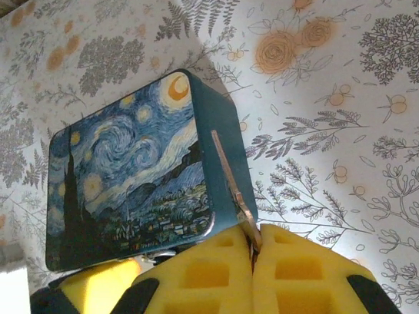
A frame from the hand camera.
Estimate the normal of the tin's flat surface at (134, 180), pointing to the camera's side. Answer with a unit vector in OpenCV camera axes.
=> [-0.55, -0.15, -0.82]
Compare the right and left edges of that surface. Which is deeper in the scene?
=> left
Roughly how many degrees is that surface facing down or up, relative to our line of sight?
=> up by 8 degrees
